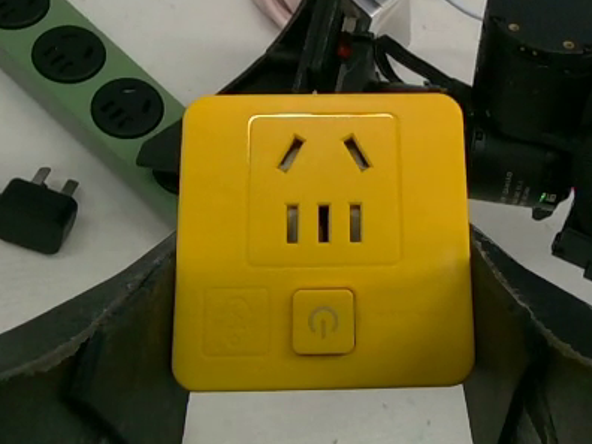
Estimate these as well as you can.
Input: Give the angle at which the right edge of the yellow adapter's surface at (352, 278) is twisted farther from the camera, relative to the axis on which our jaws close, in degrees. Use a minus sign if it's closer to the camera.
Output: 2
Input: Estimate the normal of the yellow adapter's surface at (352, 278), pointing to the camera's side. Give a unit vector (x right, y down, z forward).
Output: [-0.06, -0.05, -1.00]
